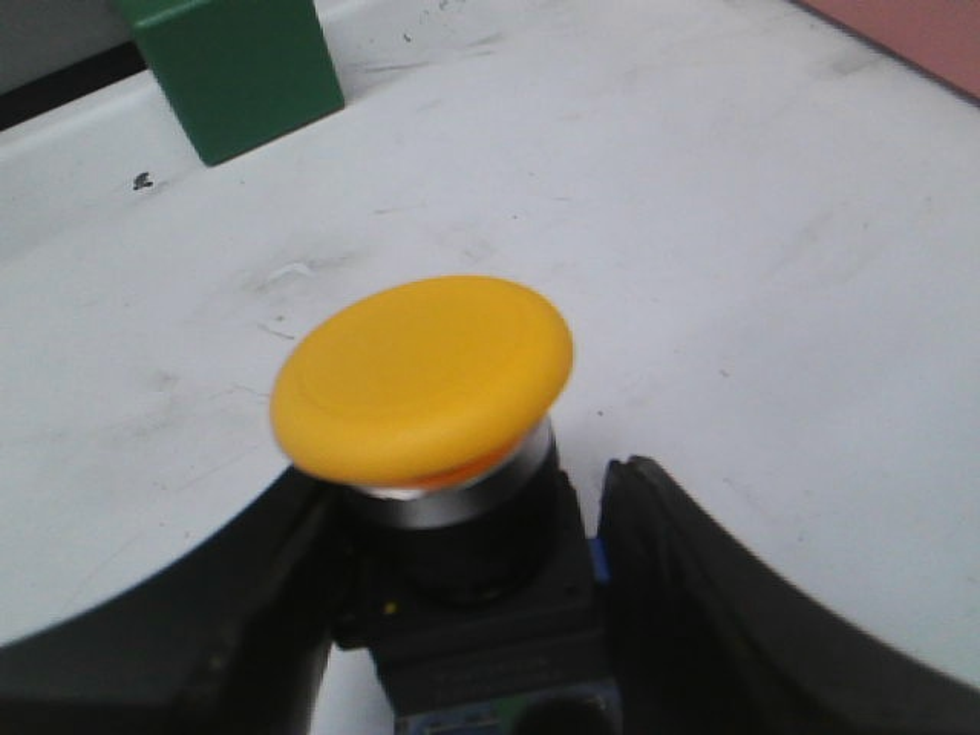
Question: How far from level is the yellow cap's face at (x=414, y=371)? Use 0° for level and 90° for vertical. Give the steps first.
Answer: Normal (right, down, forward): [-0.17, -0.77, -0.61]
Up: [-0.10, -0.56, -0.82]
Result: 18 degrees.

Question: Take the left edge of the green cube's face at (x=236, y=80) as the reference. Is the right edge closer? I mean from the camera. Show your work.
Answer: Normal (right, down, forward): [0.48, 0.71, -0.52]
Result: No.

